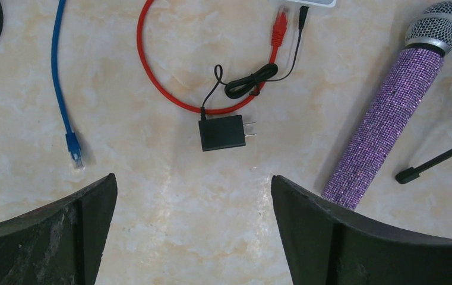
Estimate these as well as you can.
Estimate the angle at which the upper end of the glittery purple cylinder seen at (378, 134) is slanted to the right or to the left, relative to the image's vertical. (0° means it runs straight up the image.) to the right by 30°
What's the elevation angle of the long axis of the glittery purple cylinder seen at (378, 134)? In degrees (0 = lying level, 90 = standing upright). 3°
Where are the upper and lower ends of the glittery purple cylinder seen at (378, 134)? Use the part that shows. (426, 50) and (337, 204)
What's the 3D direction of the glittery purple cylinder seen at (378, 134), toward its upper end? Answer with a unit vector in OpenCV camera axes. [0.45, -0.89, -0.06]
